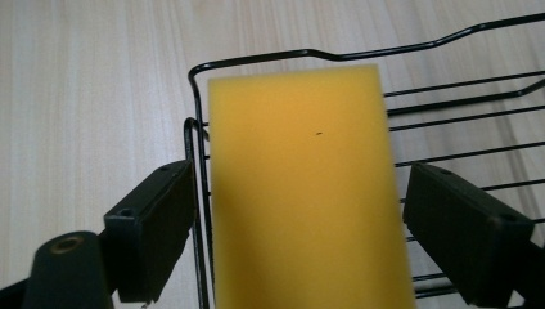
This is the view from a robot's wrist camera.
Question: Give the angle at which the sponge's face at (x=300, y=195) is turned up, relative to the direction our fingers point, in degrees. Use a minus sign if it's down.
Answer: 29

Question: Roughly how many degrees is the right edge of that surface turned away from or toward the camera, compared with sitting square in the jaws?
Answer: 3° toward

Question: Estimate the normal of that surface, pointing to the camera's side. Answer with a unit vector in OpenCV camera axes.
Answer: (-0.04, -0.19, -0.98)

